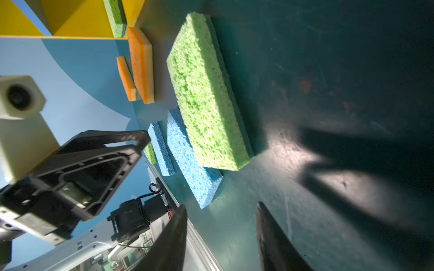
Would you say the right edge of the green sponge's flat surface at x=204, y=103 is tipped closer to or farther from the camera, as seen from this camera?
closer
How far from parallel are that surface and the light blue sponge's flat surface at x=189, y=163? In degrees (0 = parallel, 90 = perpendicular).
2°
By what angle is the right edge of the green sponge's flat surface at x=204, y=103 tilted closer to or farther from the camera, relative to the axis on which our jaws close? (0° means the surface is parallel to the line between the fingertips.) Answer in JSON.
{"direction": "closer", "degrees": 52}
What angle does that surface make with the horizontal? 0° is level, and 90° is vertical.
1°
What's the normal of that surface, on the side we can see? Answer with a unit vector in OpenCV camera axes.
x=-0.78, y=0.31, z=-0.54
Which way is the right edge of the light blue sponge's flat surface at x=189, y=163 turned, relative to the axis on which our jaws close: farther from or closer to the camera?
closer
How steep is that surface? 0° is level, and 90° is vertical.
1°
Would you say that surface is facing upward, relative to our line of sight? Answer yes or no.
no
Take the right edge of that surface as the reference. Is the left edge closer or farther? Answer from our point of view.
farther
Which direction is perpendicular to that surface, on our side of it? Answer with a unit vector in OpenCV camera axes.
x=-0.79, y=0.28, z=-0.54
